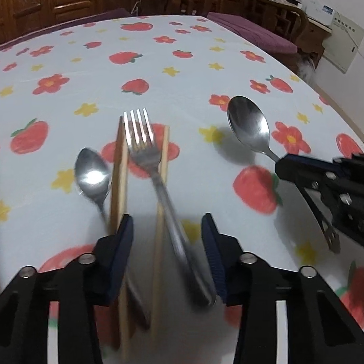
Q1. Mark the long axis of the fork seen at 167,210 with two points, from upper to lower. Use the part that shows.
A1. 130,109 and 206,308

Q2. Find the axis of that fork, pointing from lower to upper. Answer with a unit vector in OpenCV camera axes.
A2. x=-0.37, y=-0.83, z=0.42

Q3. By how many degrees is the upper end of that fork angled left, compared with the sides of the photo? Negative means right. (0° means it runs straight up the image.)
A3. 21

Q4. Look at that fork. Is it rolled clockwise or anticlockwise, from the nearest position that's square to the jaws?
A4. anticlockwise

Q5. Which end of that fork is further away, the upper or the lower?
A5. upper

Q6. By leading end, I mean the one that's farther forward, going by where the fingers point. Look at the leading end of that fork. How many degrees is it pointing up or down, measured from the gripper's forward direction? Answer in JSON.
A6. {"direction": "up", "degrees": 42}

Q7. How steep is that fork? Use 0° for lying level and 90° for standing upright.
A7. 2 degrees

